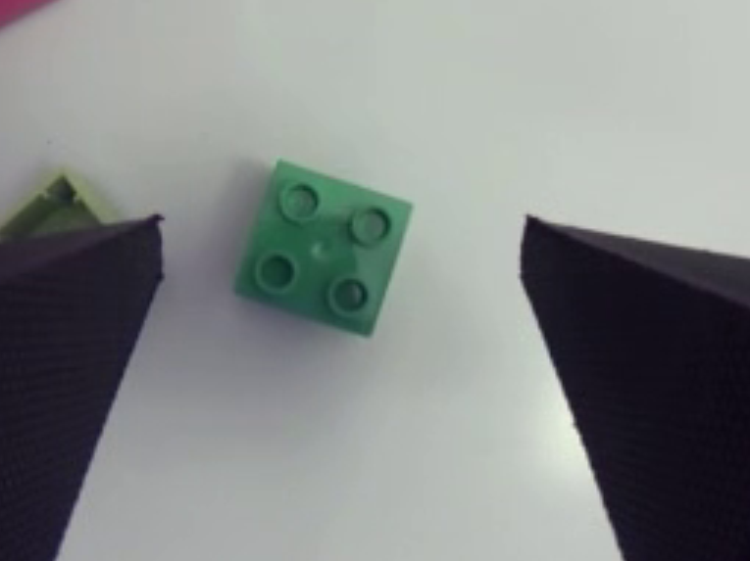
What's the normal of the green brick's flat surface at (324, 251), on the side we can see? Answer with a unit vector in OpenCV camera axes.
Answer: (0.04, 0.07, -1.00)
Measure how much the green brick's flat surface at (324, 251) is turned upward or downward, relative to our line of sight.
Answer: downward by 1°
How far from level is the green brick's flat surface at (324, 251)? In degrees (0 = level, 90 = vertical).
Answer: 5°
